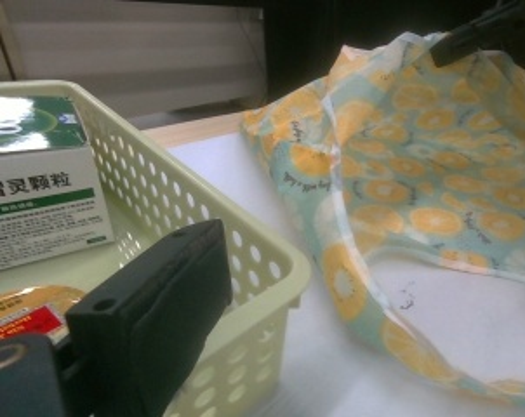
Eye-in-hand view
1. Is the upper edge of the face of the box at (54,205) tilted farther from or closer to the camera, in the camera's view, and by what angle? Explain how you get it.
Normal (right, down, forward): x=0.47, y=0.48, z=-0.74
Result: closer to the camera by 29 degrees
